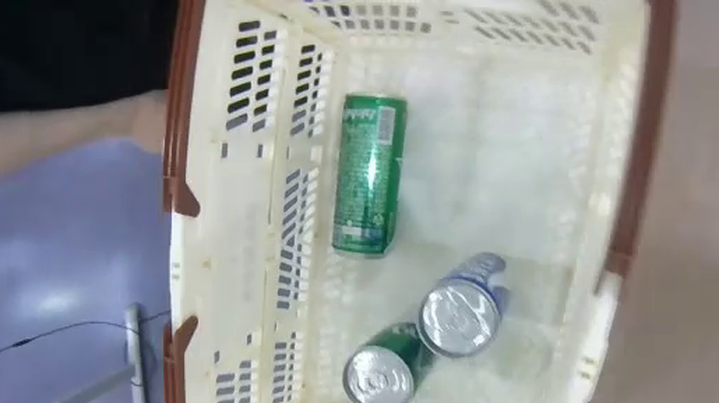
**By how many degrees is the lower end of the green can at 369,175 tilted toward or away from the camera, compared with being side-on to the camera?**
Away by 3°

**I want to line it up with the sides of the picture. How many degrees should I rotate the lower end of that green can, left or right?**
Turn it right by 4°

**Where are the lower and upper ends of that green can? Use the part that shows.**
364,255 and 375,95

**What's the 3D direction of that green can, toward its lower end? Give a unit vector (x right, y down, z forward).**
(-0.06, 0.99, 0.10)

